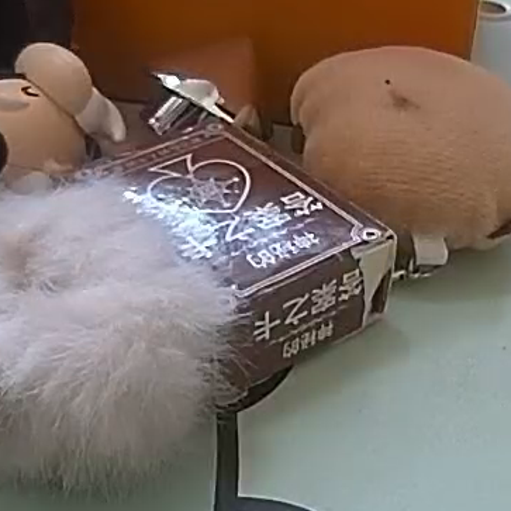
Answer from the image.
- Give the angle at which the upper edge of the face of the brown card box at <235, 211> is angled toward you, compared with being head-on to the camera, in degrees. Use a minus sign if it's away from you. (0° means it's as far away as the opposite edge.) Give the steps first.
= Normal (right, down, forward): (0.00, -0.81, -0.59)
Result: -57
